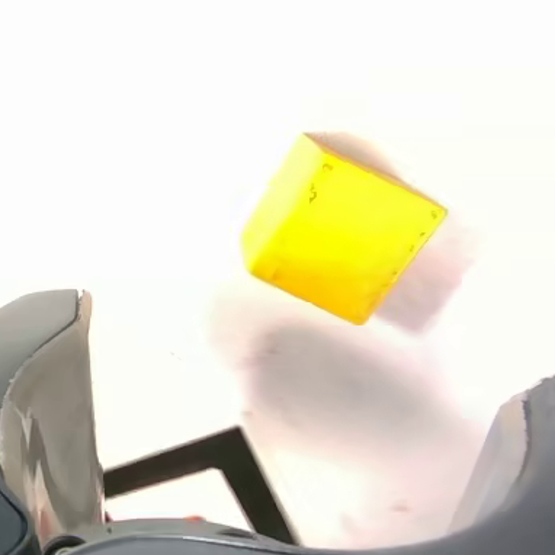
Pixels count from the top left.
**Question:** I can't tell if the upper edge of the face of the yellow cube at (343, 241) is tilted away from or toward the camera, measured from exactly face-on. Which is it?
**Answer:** Toward.

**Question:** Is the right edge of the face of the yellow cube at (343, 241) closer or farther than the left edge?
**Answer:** Farther.

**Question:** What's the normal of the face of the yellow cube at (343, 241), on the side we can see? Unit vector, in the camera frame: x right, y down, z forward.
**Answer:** [0.10, 0.36, -0.93]

